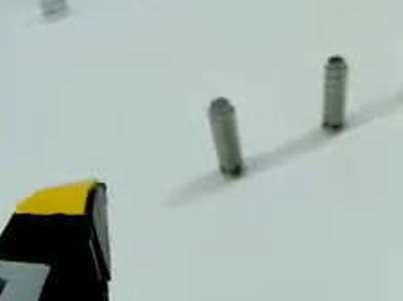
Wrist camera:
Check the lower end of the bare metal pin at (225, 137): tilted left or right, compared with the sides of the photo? right
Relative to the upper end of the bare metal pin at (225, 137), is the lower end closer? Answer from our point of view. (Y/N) N
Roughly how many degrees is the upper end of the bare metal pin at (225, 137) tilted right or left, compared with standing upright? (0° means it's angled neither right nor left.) 0 deg
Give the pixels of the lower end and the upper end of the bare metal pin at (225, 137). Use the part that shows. (233, 177) and (218, 97)
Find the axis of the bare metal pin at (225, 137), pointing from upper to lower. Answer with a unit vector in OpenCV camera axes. x=0.16, y=0.69, z=0.70
